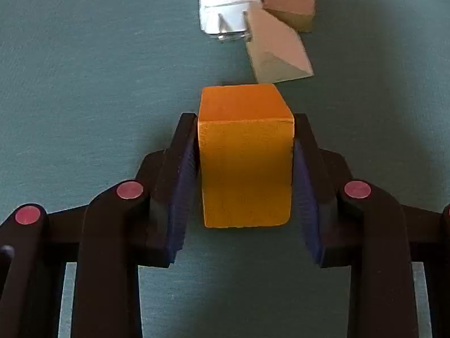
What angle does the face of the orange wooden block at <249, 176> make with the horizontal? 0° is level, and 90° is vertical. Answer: 50°
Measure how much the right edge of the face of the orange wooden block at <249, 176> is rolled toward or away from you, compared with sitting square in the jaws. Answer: away by 3°
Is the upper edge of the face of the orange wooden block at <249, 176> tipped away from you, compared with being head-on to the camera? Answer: nope
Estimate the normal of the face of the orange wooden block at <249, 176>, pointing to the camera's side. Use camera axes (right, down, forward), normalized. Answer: x=0.00, y=0.53, z=-0.85
